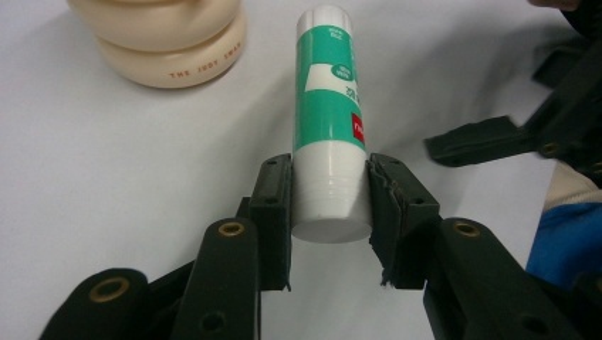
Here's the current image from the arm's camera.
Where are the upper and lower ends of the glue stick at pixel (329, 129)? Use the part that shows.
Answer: (324, 5) and (332, 243)
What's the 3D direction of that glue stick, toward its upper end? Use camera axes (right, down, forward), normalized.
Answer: (0.01, -0.90, 0.44)
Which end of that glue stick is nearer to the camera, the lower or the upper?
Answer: The lower end
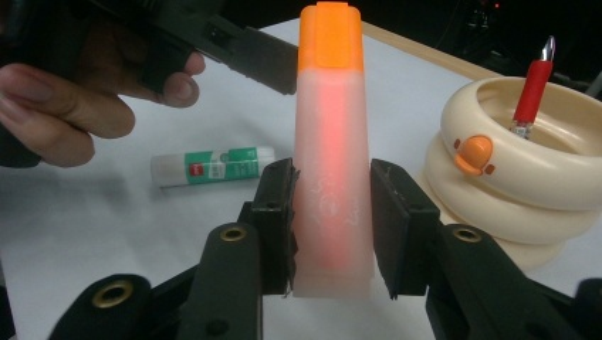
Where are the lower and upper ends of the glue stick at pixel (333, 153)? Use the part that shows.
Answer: (338, 297) and (328, 2)
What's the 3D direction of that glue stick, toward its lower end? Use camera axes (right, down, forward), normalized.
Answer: (0.00, 0.96, -0.28)
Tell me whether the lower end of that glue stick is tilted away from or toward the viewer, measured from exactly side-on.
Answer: Toward the viewer
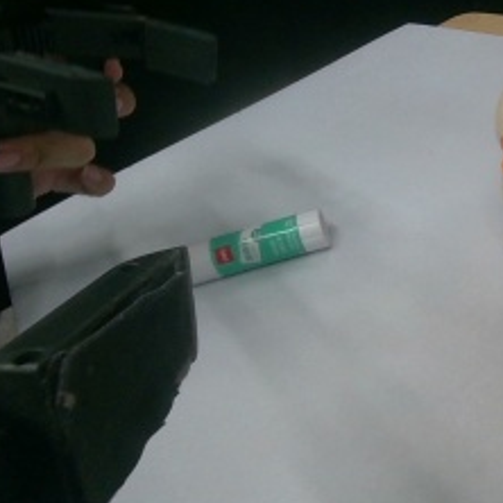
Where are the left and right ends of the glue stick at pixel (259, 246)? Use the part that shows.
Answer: (188, 266) and (326, 227)
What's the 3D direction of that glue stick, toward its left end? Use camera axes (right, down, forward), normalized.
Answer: (-0.92, 0.27, 0.27)
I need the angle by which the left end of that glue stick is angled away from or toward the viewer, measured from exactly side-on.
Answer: 15 degrees away from the viewer
